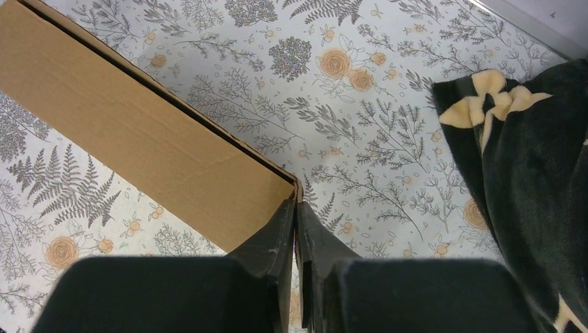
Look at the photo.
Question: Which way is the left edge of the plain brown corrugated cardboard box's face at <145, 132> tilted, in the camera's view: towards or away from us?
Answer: away

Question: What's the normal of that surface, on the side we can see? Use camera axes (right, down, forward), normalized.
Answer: (-0.11, -0.01, -0.99)

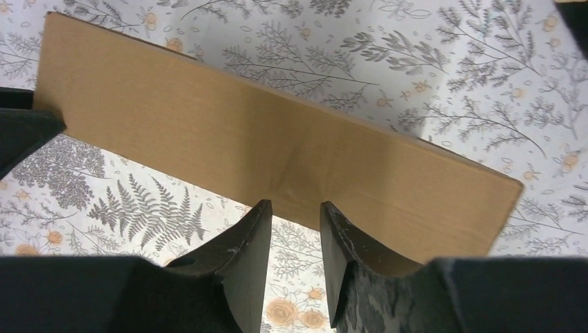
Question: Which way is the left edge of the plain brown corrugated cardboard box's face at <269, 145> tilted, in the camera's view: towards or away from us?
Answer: away

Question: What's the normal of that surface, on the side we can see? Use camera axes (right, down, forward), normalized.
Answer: (-0.12, 0.19, -0.97)

